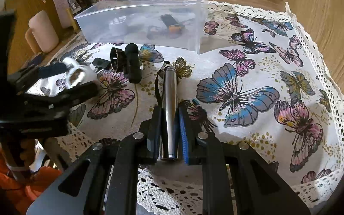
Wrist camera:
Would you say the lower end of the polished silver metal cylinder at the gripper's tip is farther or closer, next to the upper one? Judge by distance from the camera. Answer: Closer.
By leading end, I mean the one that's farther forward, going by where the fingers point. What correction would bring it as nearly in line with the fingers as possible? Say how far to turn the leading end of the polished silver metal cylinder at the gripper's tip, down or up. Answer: Turn it down by 33 degrees.
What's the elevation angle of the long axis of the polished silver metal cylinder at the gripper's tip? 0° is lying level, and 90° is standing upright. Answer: 0 degrees.
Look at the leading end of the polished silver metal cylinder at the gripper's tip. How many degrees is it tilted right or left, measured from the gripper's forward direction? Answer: 0 degrees.
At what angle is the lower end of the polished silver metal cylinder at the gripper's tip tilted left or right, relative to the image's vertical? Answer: 0 degrees.
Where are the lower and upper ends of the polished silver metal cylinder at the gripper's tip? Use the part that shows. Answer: [170, 159] and [169, 65]
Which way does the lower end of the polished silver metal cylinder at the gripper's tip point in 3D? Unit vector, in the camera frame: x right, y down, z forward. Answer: [0.01, 0.87, -0.49]
